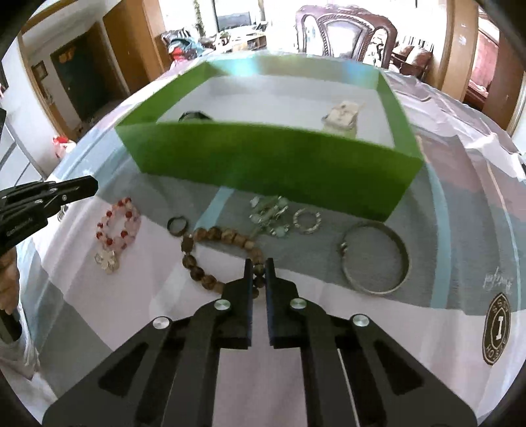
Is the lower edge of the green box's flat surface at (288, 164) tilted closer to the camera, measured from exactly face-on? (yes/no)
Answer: No
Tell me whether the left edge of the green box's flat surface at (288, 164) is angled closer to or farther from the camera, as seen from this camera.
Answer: Farther from the camera
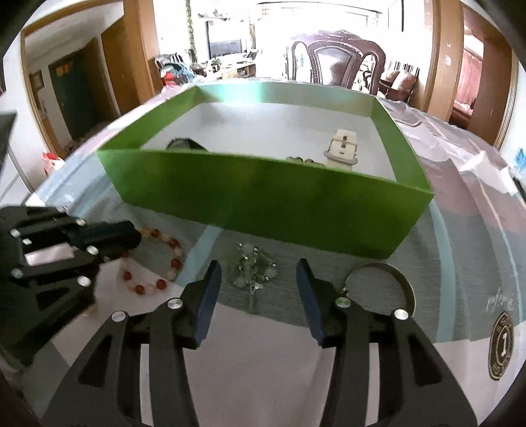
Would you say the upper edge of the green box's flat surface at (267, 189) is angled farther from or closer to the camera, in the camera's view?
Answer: Closer to the camera
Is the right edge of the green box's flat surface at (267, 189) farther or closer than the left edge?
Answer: Closer
